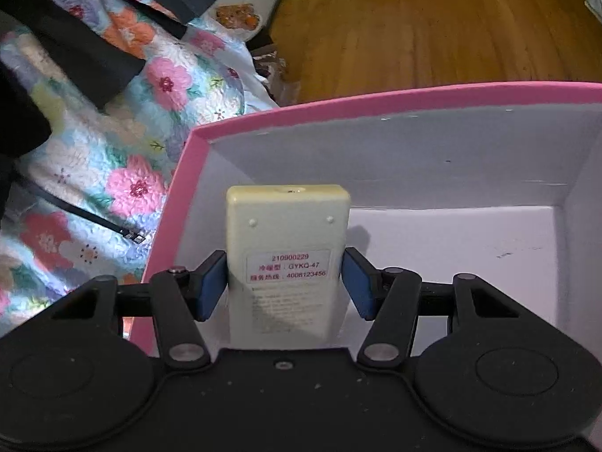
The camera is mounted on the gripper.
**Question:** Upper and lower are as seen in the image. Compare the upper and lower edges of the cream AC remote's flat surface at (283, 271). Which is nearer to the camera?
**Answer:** upper

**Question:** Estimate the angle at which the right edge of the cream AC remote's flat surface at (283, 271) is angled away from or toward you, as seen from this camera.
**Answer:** away by 9°

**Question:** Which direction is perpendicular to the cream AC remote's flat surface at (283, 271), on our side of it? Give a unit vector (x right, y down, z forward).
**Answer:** x=0.19, y=0.32, z=-0.93

